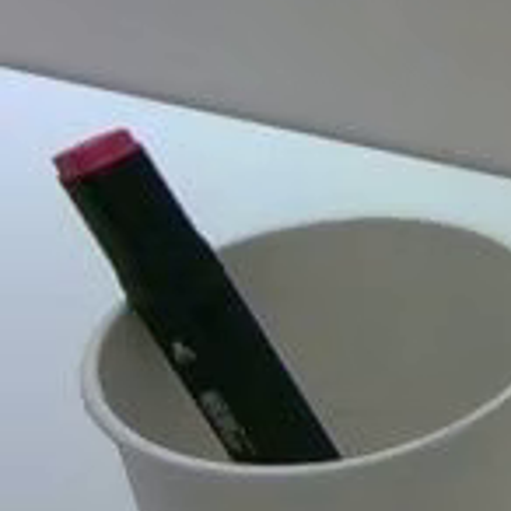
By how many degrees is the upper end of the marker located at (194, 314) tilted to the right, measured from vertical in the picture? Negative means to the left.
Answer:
-33
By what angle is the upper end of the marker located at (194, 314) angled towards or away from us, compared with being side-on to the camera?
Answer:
towards by 9°
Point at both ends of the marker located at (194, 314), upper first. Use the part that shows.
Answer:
(85, 142) and (300, 479)
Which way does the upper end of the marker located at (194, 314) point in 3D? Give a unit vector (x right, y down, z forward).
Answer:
x=-0.48, y=-0.86, z=-0.14
